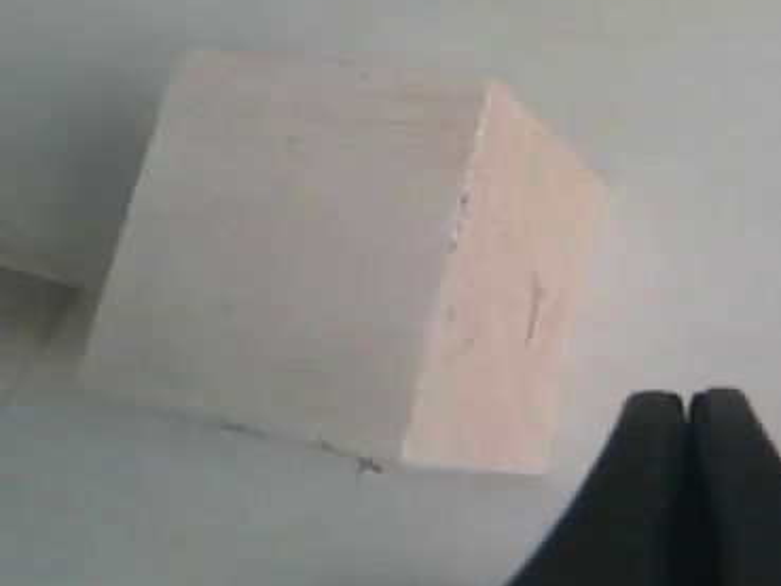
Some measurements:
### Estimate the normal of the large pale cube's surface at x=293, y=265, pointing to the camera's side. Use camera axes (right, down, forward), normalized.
[-0.50, -0.16, -0.85]

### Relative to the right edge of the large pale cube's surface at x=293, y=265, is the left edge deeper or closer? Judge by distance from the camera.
deeper

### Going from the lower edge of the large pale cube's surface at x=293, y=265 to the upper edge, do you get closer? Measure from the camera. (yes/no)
no

